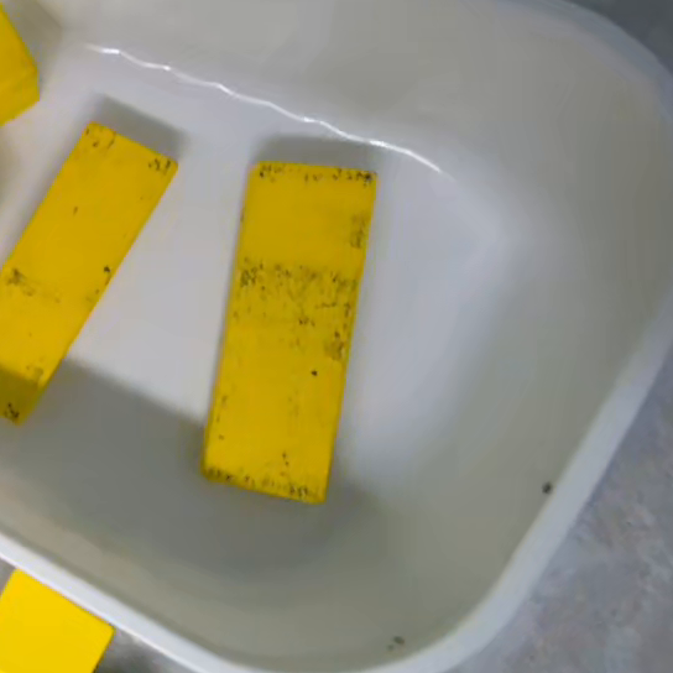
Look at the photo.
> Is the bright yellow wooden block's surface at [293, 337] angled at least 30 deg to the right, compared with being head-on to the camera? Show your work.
Normal (right, down, forward): (0.27, -0.11, -0.96)
Result: No.
